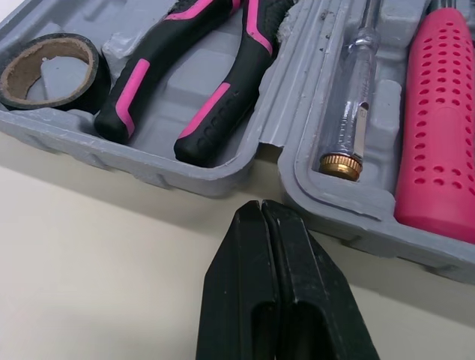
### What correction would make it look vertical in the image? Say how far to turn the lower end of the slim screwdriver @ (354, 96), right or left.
Turn it 11° right

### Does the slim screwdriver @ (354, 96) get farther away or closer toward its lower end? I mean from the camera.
Closer

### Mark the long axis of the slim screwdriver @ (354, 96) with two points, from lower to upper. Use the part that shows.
(338, 178) and (373, 0)

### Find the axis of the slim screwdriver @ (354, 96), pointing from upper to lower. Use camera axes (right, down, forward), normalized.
[-0.32, 0.84, -0.44]

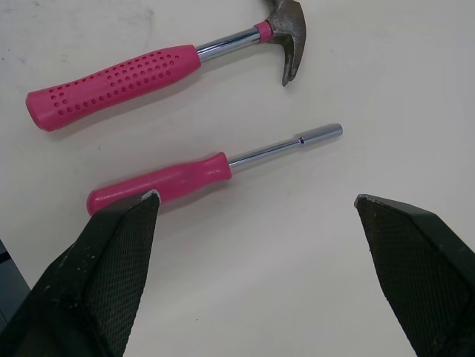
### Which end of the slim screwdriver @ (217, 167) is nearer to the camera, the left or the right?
The left end

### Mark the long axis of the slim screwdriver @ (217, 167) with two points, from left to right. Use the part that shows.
(86, 206) and (342, 130)

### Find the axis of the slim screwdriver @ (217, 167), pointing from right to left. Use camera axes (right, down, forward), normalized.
[-0.91, 0.29, -0.31]

